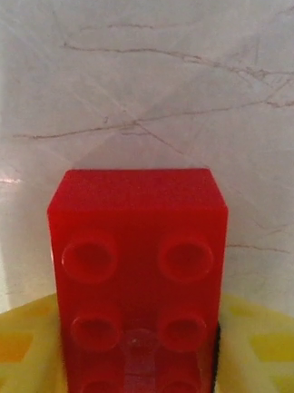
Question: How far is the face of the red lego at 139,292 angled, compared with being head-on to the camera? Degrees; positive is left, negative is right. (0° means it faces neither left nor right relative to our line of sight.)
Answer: 0

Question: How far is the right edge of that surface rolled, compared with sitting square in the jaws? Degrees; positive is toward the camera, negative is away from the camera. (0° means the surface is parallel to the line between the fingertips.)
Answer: 0

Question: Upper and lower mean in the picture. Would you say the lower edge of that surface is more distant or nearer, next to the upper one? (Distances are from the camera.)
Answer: More distant.

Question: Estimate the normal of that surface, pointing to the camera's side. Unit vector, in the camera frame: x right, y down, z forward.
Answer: (0.02, 0.40, -0.92)

